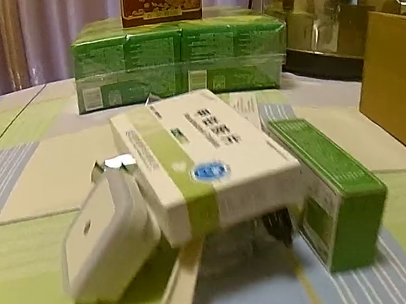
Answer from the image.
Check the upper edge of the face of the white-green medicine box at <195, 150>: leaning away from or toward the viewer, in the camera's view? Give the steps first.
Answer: Normal (right, down, forward): x=-0.10, y=-0.86, z=-0.50
Result: away from the viewer
